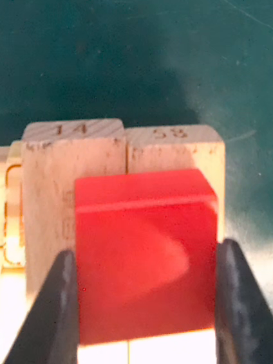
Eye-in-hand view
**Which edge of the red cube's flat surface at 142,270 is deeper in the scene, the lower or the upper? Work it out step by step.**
Normal (right, down, forward): [0.10, 0.35, -0.93]
Result: The lower edge

